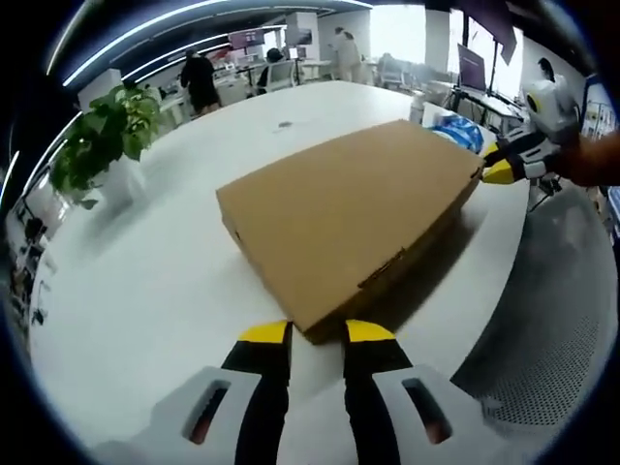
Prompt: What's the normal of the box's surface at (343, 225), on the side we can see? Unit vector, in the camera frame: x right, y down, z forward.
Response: x=-0.07, y=-0.62, z=-0.78

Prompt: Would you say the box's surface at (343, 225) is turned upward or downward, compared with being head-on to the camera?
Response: Upward.

